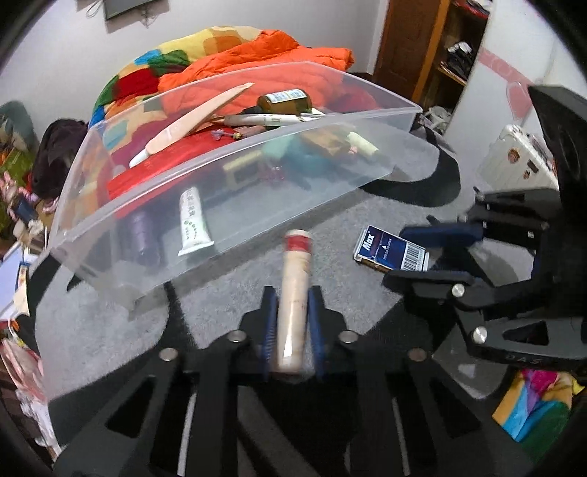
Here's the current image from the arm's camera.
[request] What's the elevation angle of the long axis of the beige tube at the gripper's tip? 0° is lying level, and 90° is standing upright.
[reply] 2°
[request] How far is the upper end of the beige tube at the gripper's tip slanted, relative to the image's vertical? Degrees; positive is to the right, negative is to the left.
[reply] 4
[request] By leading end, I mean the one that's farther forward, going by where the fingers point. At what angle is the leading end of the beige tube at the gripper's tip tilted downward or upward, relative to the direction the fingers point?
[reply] up by 41°
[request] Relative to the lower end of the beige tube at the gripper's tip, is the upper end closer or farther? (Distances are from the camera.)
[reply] farther
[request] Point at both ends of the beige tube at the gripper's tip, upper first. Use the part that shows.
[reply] (299,229) and (288,373)
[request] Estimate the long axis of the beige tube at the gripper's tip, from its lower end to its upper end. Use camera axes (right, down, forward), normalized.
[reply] [0.07, -0.84, 0.55]
